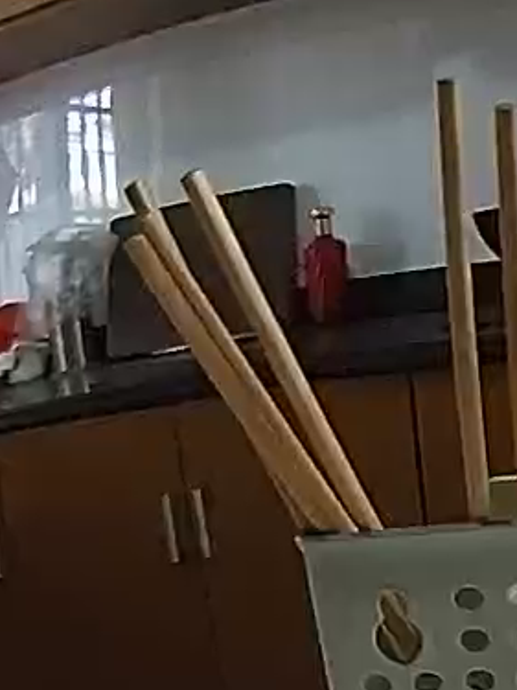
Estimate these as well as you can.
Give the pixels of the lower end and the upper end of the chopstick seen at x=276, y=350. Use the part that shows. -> x=370, y=532 and x=189, y=168
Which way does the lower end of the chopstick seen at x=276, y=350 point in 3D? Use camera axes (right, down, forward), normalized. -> [0.46, 0.87, 0.20]
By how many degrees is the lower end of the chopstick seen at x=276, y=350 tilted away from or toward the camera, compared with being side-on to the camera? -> away from the camera by 13°
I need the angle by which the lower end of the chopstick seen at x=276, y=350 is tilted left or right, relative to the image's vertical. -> right by 26°
